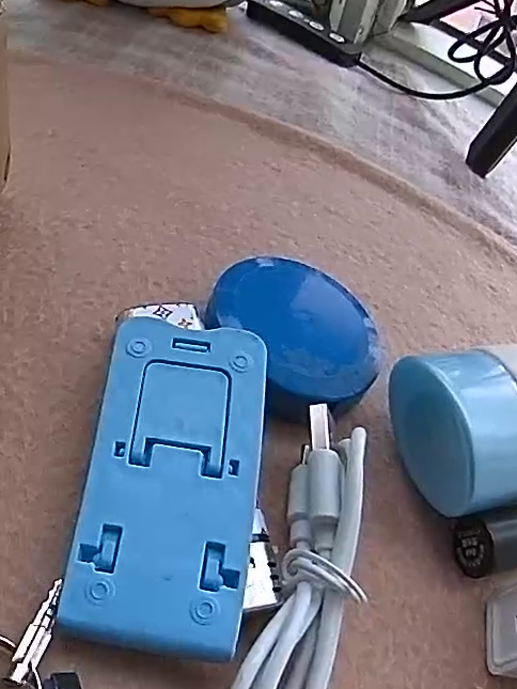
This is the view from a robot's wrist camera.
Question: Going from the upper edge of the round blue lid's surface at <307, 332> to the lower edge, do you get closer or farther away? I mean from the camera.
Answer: Closer

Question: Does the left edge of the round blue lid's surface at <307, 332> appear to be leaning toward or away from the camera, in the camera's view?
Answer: Toward

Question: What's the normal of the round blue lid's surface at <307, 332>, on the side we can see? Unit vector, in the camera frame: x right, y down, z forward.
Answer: x=0.33, y=-0.61, z=-0.72

